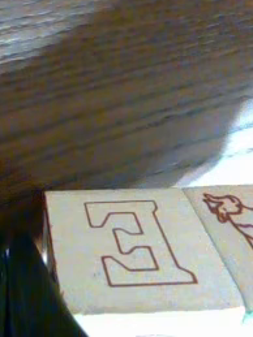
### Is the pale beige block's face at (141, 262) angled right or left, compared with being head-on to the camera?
right

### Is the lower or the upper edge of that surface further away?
the upper edge

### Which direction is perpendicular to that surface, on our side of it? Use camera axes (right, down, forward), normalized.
(0.14, -0.75, -0.65)

